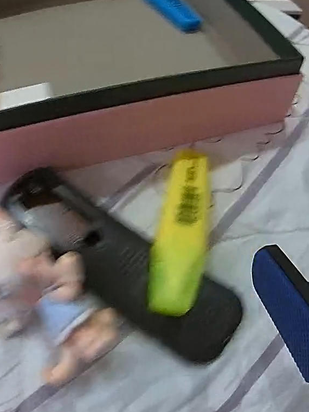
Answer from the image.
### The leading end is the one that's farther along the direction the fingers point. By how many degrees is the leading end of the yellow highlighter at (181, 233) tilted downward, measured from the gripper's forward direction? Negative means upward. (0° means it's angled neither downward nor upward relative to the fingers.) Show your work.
Ends: upper (190, 149); lower (170, 315)
Axis, lower to upper (right, down, forward): (0.14, -0.77, 0.62)
Fingers: (-0.13, -0.42, 0.90)
Result: -28

